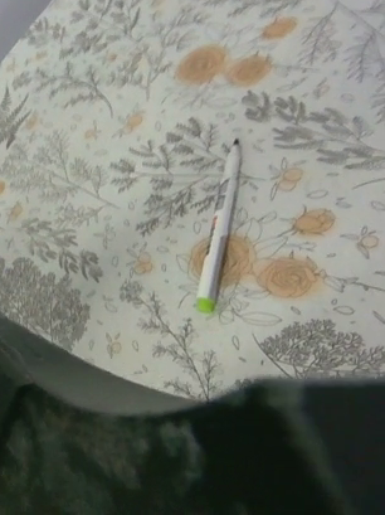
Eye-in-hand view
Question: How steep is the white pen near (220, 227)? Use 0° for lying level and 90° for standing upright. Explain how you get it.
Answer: Ends: lower (204, 312); upper (237, 140)
Axis, upper to lower (right, down, forward): [-0.17, 0.89, -0.42]
Up: [-0.34, -0.41, -0.84]
Result: 3 degrees

